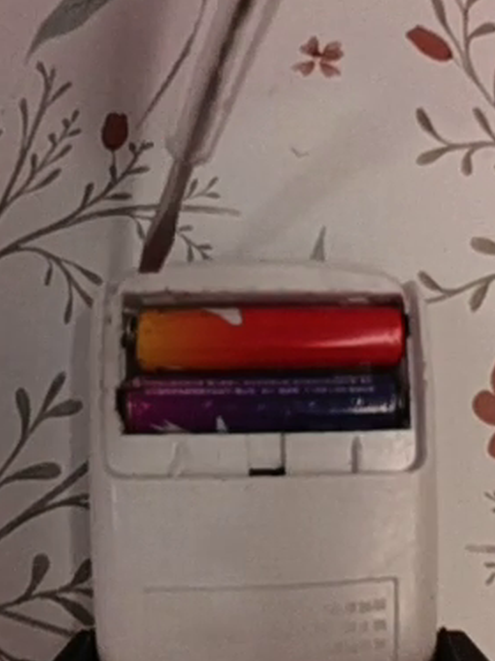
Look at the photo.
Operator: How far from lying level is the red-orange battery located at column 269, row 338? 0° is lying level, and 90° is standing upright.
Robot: 1 degree
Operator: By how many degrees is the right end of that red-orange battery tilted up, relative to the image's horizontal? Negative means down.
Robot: 2
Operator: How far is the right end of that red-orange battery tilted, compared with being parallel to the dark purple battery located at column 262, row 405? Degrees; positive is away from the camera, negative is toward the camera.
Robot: 1
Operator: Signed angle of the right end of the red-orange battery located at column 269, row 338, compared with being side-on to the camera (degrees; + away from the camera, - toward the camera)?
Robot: 4
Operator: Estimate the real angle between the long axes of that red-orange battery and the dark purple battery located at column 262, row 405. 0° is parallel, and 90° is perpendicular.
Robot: 3 degrees
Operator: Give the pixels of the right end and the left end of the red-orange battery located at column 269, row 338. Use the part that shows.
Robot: column 403, row 335 and column 134, row 343
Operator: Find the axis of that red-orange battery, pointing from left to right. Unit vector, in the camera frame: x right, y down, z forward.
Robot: x=1.00, y=-0.03, z=0.03
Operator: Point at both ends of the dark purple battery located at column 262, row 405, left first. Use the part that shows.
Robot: column 121, row 402 and column 403, row 406
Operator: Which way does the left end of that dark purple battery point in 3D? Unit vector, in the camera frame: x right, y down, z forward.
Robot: x=-1.00, y=-0.02, z=-0.01
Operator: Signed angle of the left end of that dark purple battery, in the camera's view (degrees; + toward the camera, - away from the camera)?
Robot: 3
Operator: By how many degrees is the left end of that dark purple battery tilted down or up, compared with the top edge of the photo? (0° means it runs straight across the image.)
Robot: 1 degree up
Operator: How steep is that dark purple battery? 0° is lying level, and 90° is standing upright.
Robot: 0 degrees
